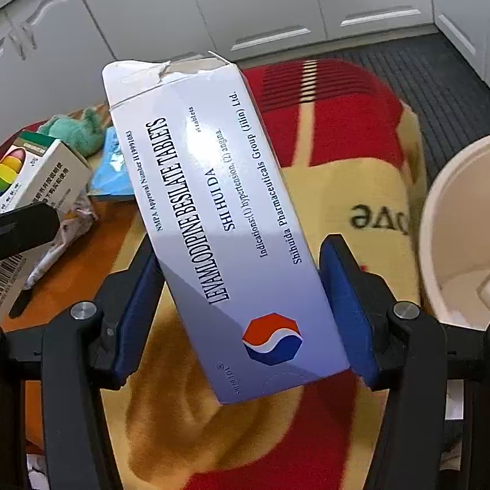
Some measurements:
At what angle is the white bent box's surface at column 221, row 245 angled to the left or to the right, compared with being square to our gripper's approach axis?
left by 3°
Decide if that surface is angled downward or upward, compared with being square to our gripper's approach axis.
up
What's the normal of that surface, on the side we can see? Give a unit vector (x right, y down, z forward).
x=-0.03, y=0.11, z=-0.99
